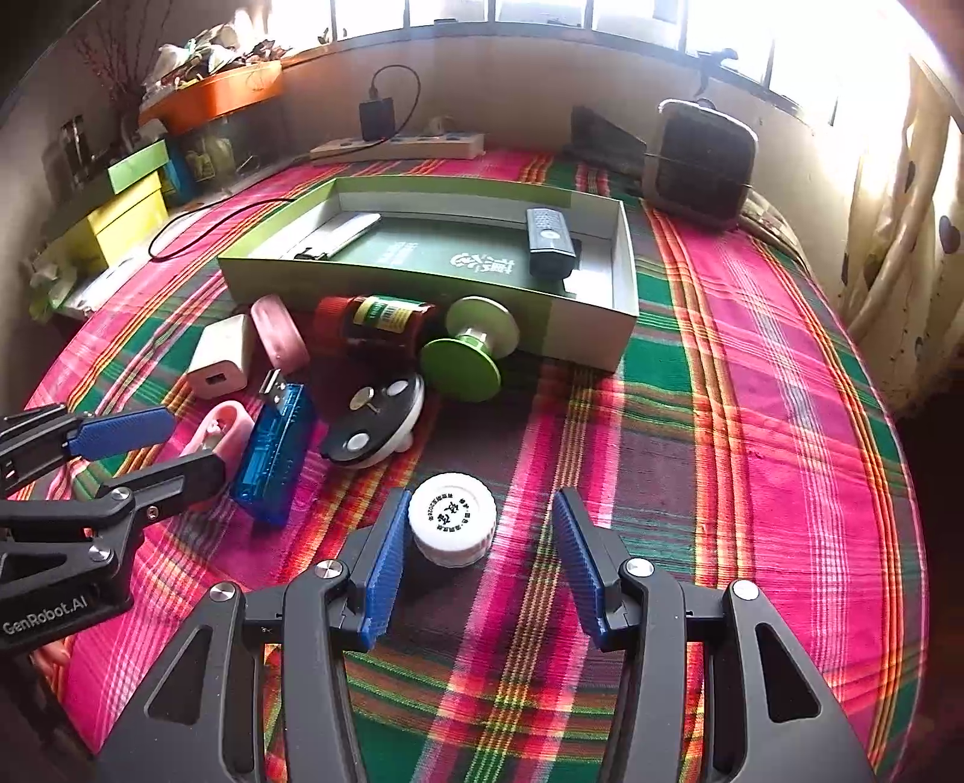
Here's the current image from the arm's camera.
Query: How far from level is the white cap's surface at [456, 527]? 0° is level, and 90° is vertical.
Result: 5 degrees.
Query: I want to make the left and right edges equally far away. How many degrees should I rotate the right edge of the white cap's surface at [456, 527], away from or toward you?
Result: Turn it away from me by 6 degrees.
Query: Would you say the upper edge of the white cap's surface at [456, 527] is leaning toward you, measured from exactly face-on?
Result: No.
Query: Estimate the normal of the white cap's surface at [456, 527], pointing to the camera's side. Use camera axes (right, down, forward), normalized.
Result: x=-0.04, y=-0.60, z=-0.80
